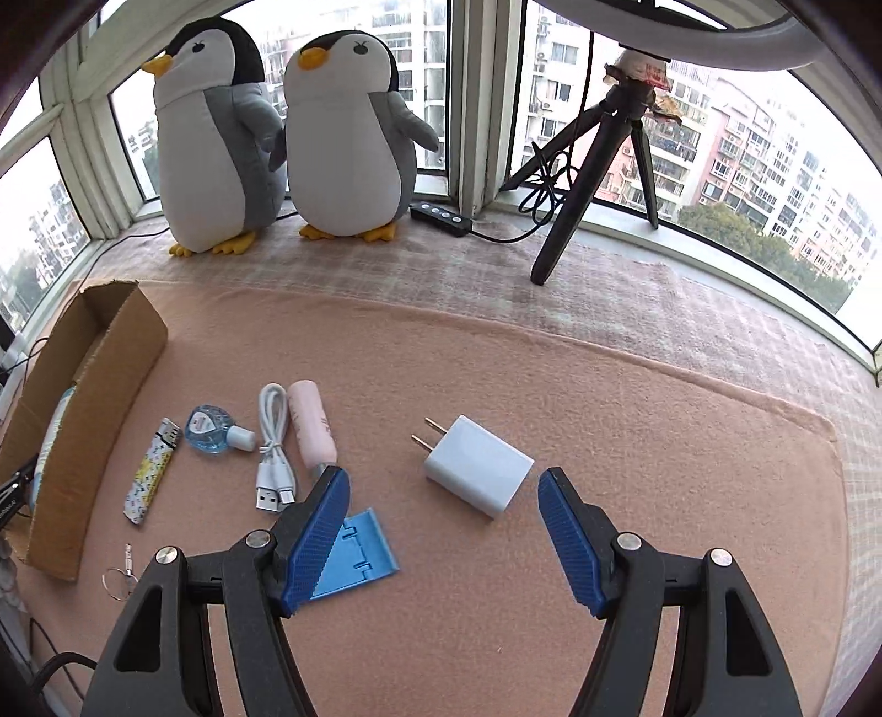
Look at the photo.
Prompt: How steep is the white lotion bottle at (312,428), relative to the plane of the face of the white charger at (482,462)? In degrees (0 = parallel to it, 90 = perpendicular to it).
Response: 4 deg

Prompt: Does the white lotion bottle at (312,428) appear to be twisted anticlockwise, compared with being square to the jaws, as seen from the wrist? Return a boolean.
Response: true

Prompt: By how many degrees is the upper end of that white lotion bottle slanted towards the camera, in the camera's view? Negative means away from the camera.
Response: -26

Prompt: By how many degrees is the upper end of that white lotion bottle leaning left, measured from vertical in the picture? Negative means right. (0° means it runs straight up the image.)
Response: 16

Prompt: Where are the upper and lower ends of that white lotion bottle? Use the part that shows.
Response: (299,381) and (326,475)

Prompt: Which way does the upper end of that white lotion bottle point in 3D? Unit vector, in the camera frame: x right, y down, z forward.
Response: [-0.41, -0.78, 0.47]

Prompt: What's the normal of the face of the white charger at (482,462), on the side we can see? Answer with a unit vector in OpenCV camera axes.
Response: [0.01, -0.59, -0.81]

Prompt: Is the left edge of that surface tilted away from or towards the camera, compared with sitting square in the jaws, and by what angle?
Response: towards the camera by 1 deg

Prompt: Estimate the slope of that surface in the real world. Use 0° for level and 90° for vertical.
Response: 1 deg

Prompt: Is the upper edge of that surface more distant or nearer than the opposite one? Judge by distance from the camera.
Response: more distant

